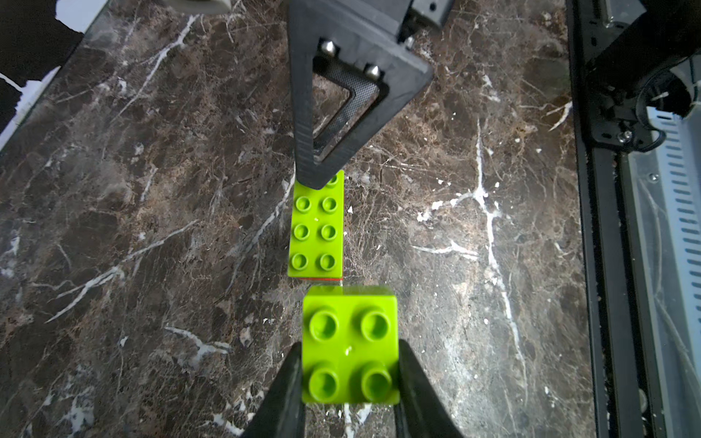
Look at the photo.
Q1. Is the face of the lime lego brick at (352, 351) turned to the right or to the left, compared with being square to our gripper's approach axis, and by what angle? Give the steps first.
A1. Normal (right, down, forward): (0.03, -0.19, -0.98)
Fingers: (-0.02, -0.47, 0.88)
Result: 0°

